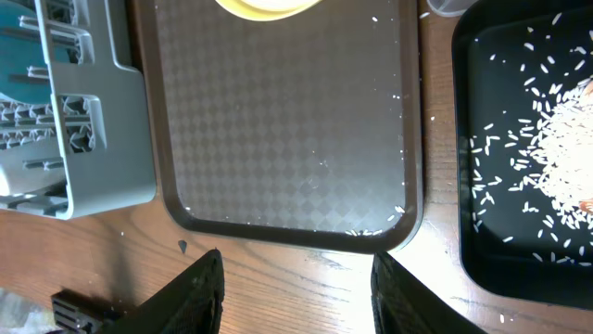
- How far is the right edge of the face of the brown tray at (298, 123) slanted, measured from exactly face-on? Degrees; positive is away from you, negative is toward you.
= -27
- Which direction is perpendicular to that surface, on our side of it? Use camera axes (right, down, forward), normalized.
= [-0.46, 0.16, -0.87]
